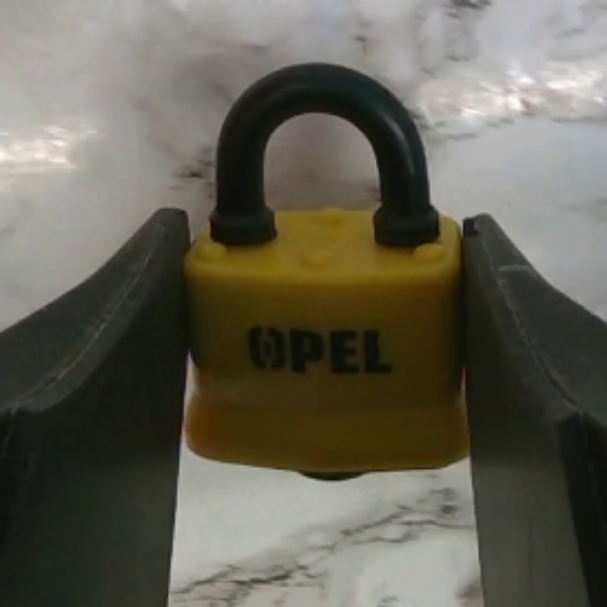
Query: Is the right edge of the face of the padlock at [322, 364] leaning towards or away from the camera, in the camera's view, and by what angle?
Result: 8° towards the camera
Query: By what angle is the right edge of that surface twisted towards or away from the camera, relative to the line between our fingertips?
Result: 4° towards the camera
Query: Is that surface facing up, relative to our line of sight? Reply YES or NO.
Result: NO
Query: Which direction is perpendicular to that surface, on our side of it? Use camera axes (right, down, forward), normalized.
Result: [-0.13, 0.47, -0.87]
